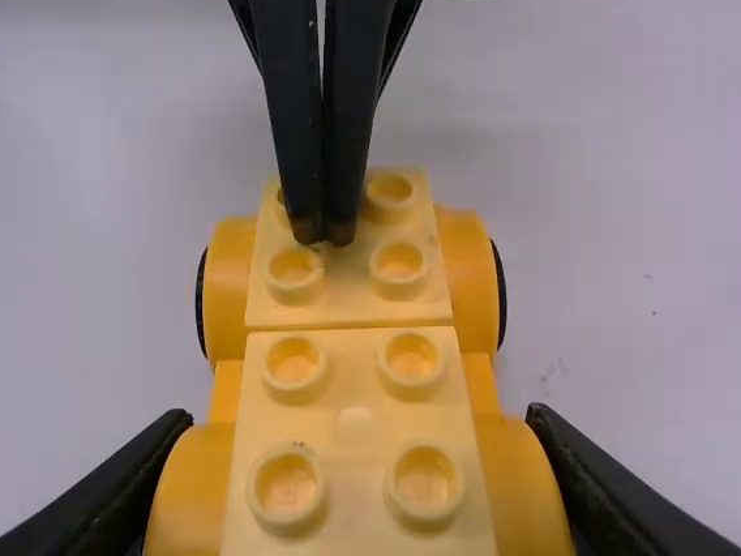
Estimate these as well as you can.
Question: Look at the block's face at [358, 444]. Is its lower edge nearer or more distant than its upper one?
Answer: nearer

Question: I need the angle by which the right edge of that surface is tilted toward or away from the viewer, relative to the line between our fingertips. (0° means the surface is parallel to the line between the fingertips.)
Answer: 0°

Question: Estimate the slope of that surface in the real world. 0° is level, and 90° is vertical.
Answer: 1°

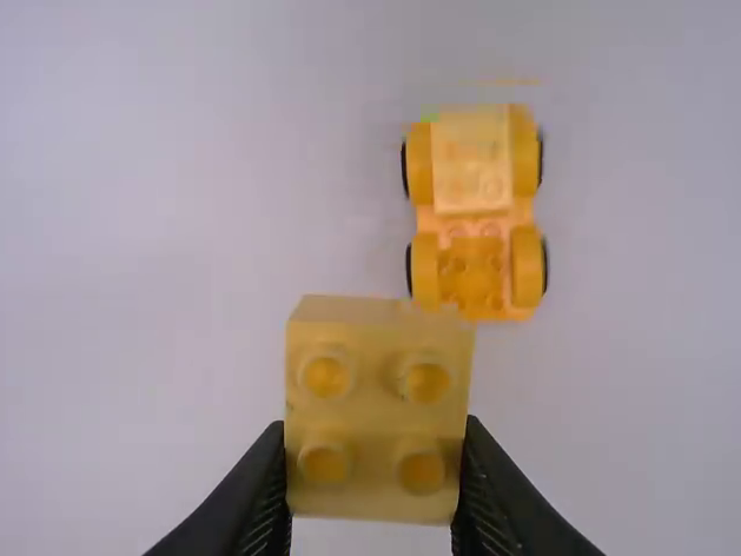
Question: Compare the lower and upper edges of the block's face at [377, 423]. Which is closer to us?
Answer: upper

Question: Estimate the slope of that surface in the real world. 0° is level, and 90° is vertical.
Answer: 12°

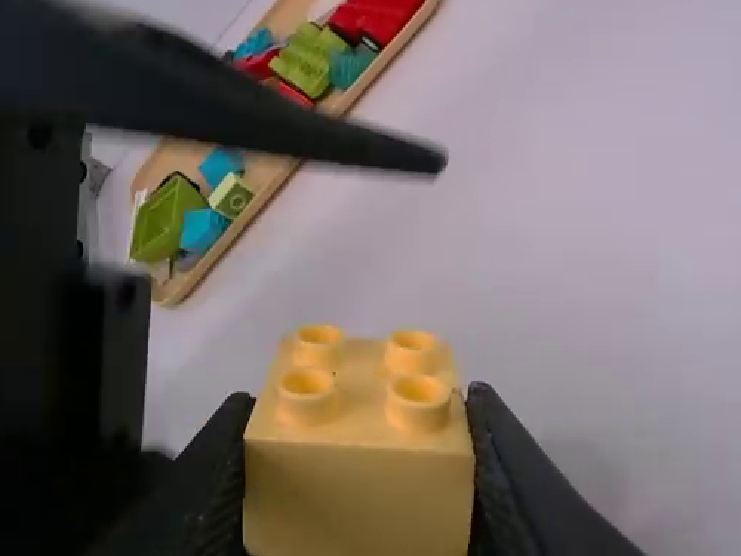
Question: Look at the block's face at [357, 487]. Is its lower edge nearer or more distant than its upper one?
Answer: more distant

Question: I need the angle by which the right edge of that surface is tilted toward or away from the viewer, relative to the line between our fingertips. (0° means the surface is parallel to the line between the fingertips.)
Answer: toward by 3°

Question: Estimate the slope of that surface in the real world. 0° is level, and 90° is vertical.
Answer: 61°

